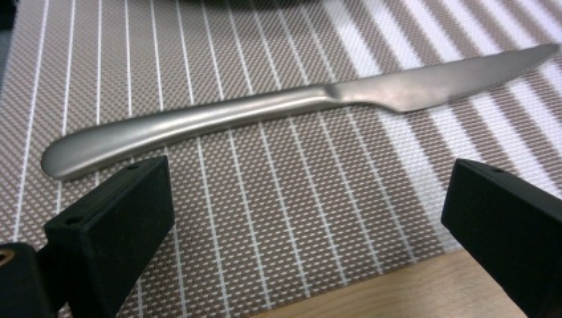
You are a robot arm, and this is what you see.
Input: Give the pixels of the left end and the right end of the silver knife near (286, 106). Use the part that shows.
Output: (36, 150) and (558, 60)
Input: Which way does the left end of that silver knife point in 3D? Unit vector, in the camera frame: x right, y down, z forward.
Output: x=-0.97, y=0.19, z=-0.15
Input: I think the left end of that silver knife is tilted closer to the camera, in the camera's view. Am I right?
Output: yes
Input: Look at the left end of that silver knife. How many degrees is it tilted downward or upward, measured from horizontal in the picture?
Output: downward by 10°
